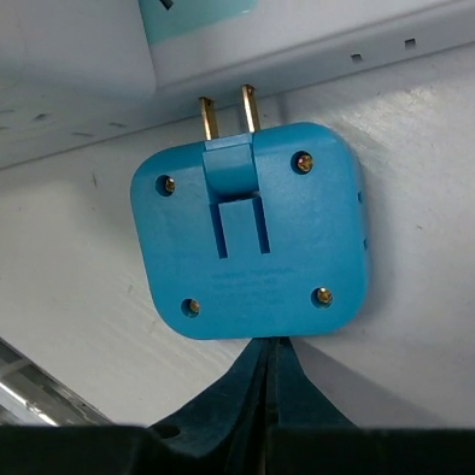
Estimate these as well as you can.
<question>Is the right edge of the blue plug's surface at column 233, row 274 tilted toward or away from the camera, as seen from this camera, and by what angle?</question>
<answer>21 degrees toward the camera</answer>
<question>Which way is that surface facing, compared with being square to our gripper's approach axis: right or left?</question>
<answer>left</answer>
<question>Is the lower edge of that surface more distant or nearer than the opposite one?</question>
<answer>more distant</answer>
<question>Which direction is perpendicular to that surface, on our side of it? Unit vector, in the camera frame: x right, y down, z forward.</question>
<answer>(-0.35, 0.19, -0.92)</answer>
